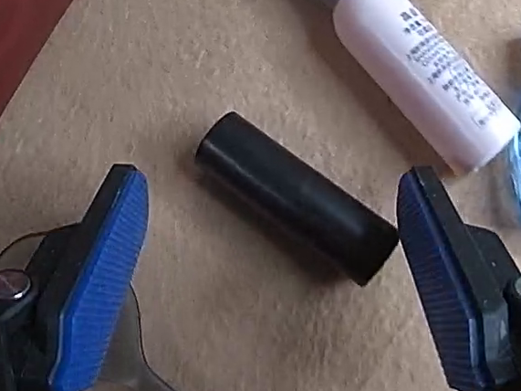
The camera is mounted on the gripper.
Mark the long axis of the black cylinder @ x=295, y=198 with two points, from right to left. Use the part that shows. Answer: x=384, y=264 and x=208, y=130
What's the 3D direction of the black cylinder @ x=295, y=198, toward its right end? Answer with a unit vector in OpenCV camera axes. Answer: [0.78, 0.62, -0.10]
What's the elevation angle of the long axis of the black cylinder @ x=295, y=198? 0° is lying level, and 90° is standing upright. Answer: 1 degree
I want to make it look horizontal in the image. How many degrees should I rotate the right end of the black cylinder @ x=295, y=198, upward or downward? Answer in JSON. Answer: {"turn": "up", "degrees": 37}
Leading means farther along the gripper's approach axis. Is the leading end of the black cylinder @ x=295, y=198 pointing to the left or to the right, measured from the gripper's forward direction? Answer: left
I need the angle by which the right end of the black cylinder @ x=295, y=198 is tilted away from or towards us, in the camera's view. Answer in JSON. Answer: {"direction": "towards", "degrees": 3}
